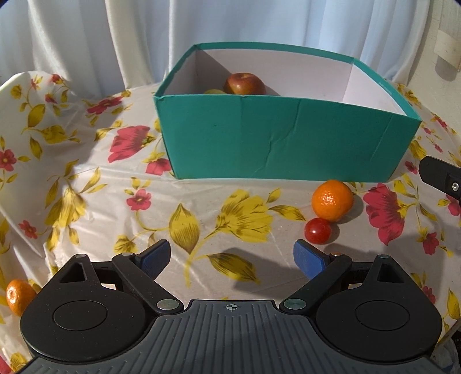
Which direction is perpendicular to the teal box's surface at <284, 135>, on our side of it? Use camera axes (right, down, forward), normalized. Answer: (-0.03, 0.78, -0.62)
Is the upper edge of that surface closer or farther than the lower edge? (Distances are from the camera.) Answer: Closer
